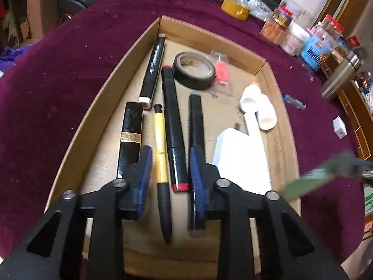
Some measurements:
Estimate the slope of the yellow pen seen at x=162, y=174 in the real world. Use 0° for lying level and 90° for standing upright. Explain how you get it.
Ends: upper x=158, y=104; lower x=167, y=244
Axis, lower to upper (right, down, forward): (-0.12, -0.92, 0.37)
Up: (0.35, -0.43, -0.84)
Result: 2 degrees

